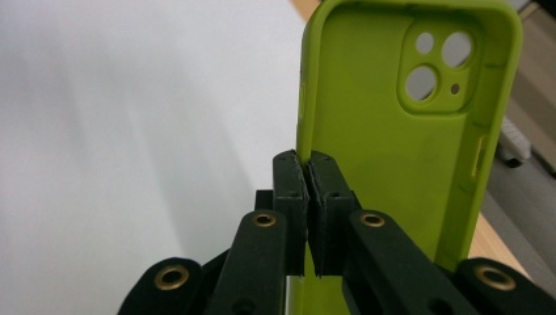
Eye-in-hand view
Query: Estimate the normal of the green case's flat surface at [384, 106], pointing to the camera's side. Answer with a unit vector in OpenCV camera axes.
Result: x=0.05, y=0.26, z=-0.96
